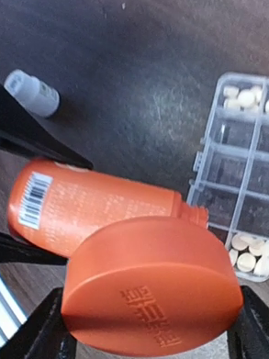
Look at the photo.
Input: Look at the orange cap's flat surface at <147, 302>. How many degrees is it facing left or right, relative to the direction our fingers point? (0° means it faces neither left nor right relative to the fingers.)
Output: 3 degrees right
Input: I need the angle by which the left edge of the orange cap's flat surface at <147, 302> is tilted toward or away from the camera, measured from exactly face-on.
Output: 5 degrees toward the camera
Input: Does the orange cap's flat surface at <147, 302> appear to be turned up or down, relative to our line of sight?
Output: down
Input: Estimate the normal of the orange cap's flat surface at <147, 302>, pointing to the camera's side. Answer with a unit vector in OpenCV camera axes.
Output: [0.02, 0.40, -0.92]
